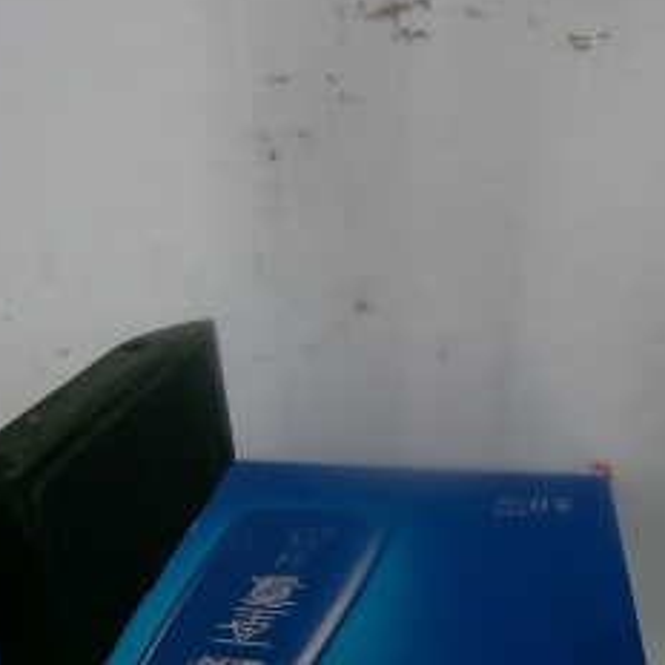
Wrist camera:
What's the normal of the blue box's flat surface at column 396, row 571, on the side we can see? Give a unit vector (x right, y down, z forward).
x=-0.05, y=-0.96, z=-0.26

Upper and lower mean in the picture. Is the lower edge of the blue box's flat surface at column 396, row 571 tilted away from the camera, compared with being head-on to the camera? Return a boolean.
false

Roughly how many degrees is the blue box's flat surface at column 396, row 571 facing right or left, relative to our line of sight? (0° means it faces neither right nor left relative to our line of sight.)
4° left

